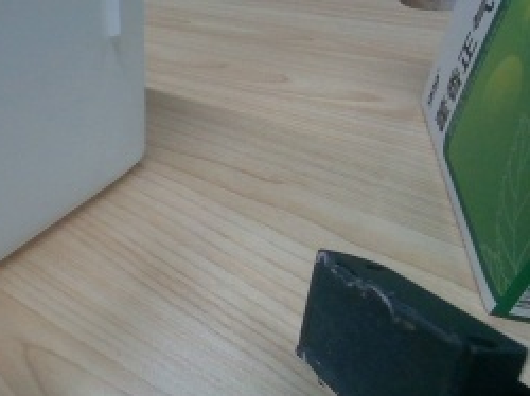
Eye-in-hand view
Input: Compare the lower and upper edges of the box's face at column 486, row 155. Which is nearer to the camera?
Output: Lower
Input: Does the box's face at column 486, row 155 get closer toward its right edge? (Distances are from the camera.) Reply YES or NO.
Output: YES
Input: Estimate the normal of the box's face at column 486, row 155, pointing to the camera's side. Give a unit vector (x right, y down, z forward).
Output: [-0.99, -0.10, -0.01]
